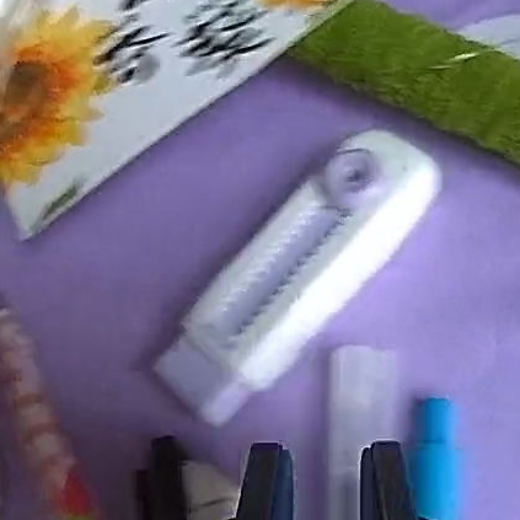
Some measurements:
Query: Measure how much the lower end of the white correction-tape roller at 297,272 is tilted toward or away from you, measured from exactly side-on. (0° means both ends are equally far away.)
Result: 5 deg toward
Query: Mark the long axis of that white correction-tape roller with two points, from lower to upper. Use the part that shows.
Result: 180,402 and 415,142
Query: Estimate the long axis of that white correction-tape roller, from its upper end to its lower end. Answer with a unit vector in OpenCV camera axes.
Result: [-0.67, 0.74, -0.07]
